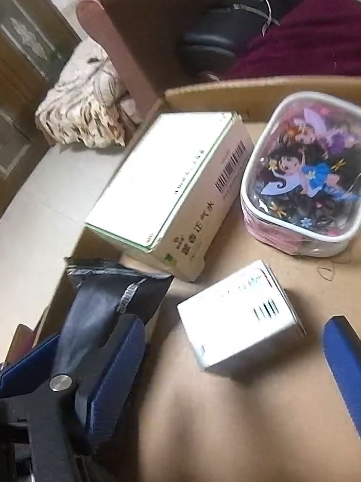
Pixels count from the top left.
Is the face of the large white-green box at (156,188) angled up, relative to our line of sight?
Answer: Yep
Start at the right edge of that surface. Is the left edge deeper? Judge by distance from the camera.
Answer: Yep
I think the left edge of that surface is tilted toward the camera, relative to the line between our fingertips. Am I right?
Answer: Nope
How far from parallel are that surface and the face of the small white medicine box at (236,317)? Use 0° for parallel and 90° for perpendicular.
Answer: 6°
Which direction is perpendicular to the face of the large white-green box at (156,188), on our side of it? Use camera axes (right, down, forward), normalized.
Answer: (-0.49, -0.47, -0.74)
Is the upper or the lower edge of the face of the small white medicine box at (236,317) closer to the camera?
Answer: Lower
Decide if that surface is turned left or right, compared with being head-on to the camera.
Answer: Left
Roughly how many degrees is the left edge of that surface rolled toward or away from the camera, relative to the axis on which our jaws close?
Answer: 27° away
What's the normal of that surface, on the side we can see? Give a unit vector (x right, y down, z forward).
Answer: (-0.58, -0.40, -0.71)
